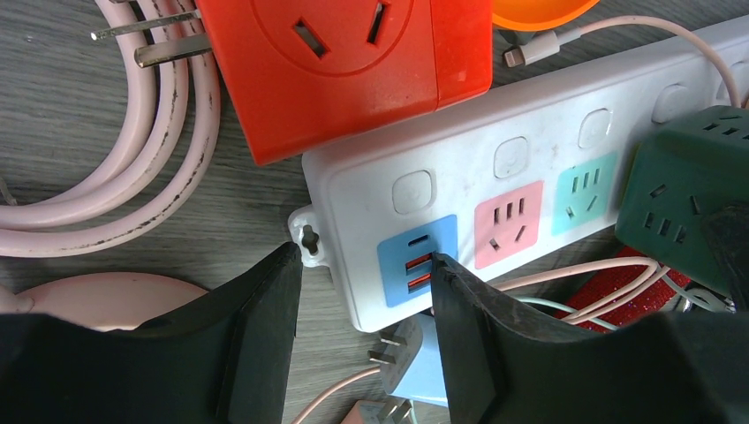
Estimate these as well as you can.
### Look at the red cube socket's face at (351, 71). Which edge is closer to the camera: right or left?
The left edge.

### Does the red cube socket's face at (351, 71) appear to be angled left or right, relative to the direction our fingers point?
Right.

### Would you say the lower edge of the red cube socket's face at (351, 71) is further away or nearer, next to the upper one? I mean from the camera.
Further away.

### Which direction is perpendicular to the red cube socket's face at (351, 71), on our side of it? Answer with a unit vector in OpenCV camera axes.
(0.38, 0.47, -0.80)

